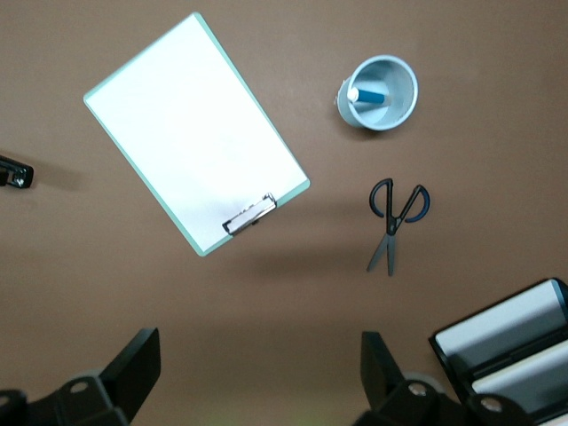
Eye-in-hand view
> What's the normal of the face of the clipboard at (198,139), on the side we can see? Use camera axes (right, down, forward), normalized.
[-0.01, 0.19, -0.98]
